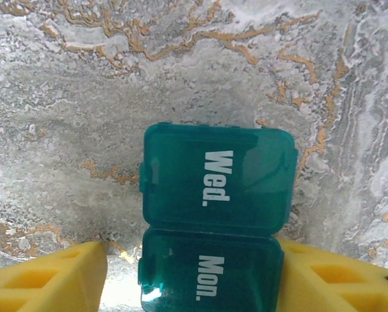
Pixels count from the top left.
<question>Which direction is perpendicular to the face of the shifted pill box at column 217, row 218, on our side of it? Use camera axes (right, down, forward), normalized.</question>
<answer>x=0.03, y=0.16, z=-0.99</answer>
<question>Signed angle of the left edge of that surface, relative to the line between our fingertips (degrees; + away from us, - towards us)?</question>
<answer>1</answer>
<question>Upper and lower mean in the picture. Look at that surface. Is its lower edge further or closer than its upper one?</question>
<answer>Further</answer>
